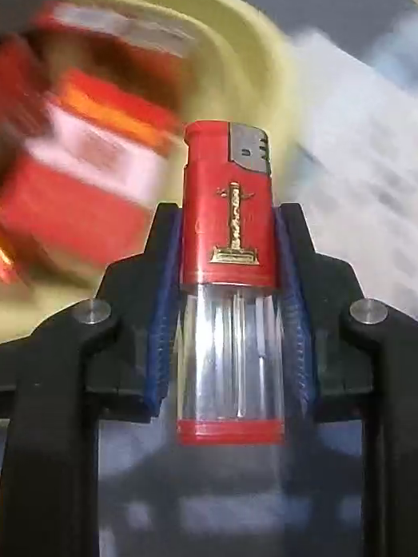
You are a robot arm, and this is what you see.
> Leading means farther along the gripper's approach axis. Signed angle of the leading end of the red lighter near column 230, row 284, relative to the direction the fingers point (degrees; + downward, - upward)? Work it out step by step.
Ends: upper column 223, row 121; lower column 237, row 445
Axis, lower to upper (right, down, forward): [-0.02, -0.94, 0.34]
Fingers: [0.03, -0.59, 0.81]
Result: -34
